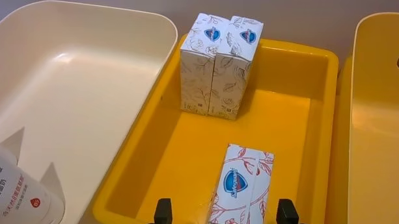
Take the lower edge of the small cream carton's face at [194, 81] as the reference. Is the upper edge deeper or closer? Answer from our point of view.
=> Closer
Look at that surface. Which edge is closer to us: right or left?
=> Right
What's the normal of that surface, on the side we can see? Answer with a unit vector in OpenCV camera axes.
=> x=-0.28, y=0.77, z=-0.58
